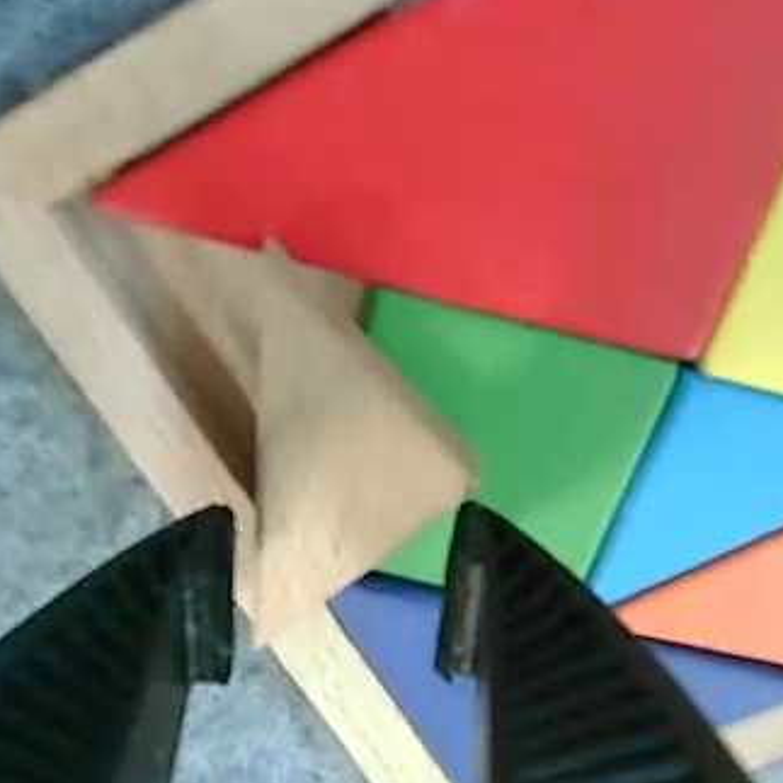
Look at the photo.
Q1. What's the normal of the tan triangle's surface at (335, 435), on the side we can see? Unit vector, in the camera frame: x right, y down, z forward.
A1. x=-0.05, y=0.39, z=-0.92

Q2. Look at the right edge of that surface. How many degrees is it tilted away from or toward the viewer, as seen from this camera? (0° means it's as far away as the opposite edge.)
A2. 6° toward

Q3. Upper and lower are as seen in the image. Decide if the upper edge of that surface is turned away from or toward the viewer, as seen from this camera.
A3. toward

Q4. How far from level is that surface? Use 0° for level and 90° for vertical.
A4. 8°

